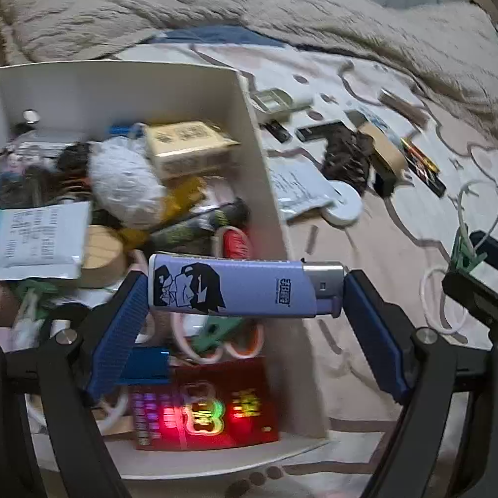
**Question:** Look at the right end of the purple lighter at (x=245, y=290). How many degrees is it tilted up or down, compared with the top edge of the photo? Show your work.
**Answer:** Ends: right (x=344, y=291); left (x=146, y=282)
Result: 2° down

